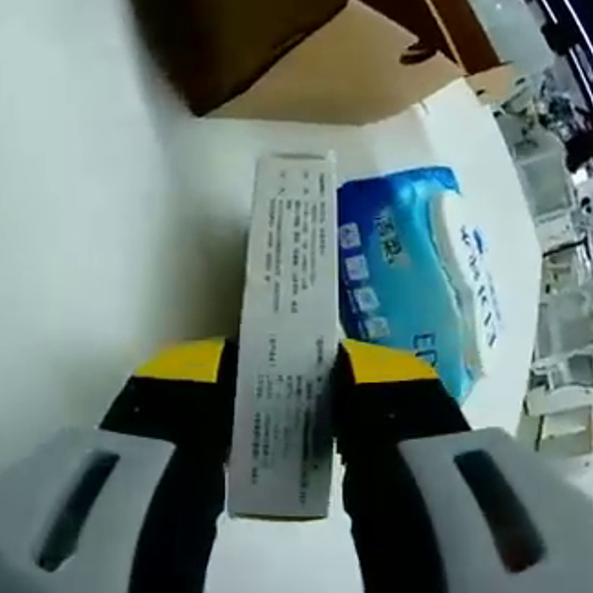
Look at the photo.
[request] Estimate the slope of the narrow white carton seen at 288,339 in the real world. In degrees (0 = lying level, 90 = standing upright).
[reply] 3 degrees
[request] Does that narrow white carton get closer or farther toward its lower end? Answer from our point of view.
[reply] closer
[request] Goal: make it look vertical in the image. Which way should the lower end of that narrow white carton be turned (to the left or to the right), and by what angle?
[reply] turn it 2 degrees right
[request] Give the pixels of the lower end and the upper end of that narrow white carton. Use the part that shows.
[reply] 279,518 and 293,155
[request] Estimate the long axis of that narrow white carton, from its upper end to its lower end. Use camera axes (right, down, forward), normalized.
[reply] x=-0.02, y=0.96, z=-0.29
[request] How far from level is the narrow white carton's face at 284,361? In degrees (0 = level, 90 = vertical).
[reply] 39 degrees
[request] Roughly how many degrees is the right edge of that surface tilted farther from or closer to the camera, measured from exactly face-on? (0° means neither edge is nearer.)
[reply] 6 degrees farther
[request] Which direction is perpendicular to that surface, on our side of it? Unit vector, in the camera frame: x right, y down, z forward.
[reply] x=0.14, y=-0.29, z=-0.95
